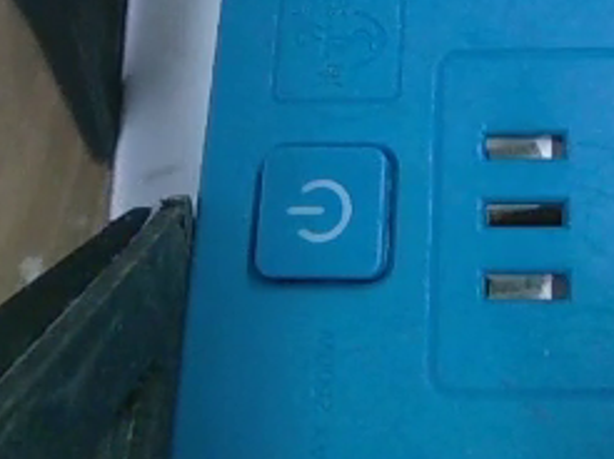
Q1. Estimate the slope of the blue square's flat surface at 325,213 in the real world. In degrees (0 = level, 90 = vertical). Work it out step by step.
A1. Normal (right, down, forward): (-0.21, -0.18, -0.96)
Up: (-0.22, -0.14, -0.97)
Result: 3°

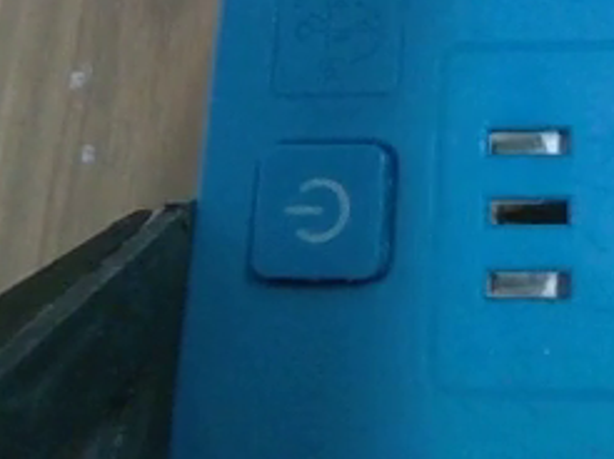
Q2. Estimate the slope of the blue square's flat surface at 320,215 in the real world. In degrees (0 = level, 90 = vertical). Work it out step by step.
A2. Normal (right, down, forward): (-0.33, -0.04, -0.94)
Up: (-0.33, -0.06, -0.94)
Result: 1°

